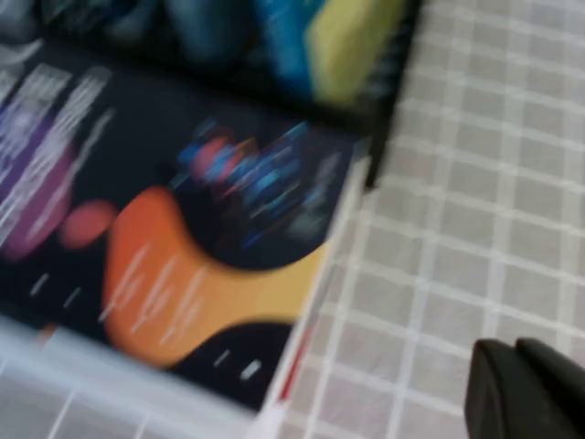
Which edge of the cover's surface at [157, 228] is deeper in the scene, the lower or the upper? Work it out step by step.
Normal (right, down, forward): [0.00, -0.42, -0.91]
Result: Upper
